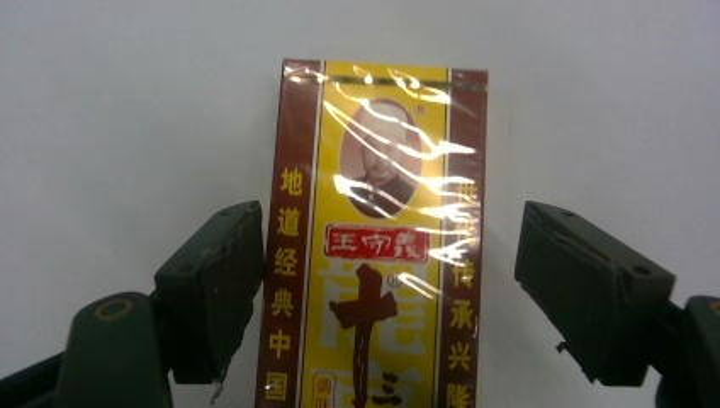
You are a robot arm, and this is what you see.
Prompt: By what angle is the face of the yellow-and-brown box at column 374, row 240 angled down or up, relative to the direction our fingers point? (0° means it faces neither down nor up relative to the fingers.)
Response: Up by 21 deg

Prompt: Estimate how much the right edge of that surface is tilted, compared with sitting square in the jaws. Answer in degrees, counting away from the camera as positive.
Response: -2

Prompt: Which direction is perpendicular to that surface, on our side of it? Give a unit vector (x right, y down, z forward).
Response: [-0.02, -0.06, -1.00]

